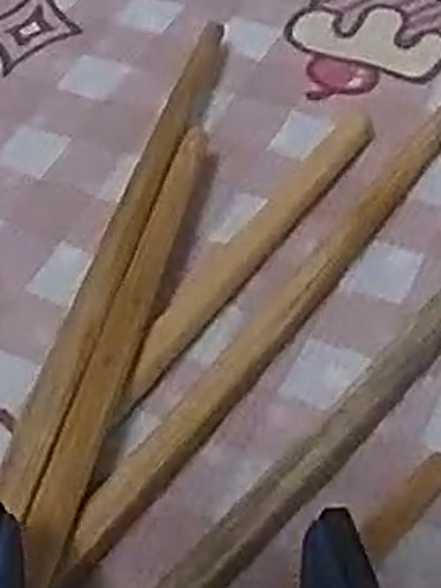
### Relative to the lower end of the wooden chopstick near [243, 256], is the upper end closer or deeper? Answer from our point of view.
deeper

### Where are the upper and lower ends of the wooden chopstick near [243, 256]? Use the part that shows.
[367, 117] and [117, 395]

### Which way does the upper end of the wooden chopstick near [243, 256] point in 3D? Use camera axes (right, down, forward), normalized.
[0.59, -0.66, 0.46]

